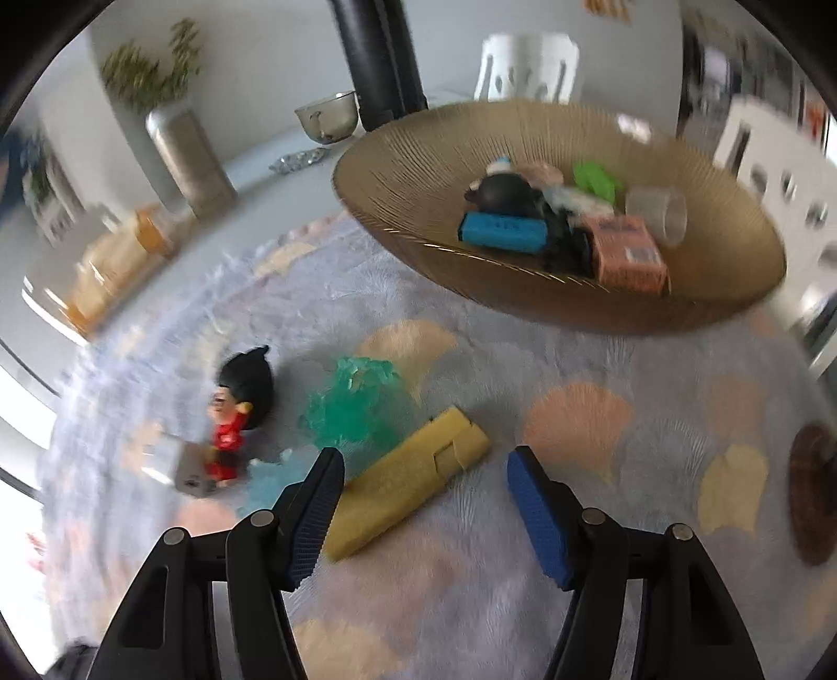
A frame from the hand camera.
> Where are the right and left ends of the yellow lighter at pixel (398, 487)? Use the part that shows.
(474, 422) and (320, 548)
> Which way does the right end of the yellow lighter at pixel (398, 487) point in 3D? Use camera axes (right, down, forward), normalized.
x=0.76, y=-0.57, z=0.32
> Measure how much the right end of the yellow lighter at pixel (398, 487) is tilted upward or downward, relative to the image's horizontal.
39 deg up.
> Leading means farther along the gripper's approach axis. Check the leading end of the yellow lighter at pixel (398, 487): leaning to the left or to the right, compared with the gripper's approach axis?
Right.
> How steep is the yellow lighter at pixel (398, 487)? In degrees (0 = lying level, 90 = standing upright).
1 deg.
